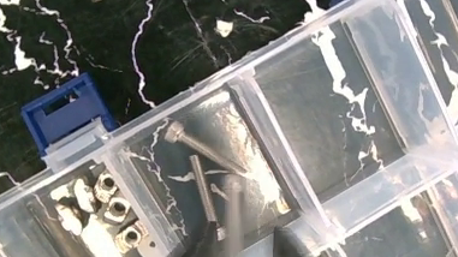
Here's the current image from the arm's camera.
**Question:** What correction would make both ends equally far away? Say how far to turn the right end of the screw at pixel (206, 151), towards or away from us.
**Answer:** Turn it towards us by 7°.

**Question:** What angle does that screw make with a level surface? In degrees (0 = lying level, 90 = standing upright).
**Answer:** 2°.

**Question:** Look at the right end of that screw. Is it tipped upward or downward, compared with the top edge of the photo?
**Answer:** Down.

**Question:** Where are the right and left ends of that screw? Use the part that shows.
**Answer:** (245, 175) and (167, 128)

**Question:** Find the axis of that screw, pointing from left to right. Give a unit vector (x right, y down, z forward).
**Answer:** [0.84, 0.52, 0.14]

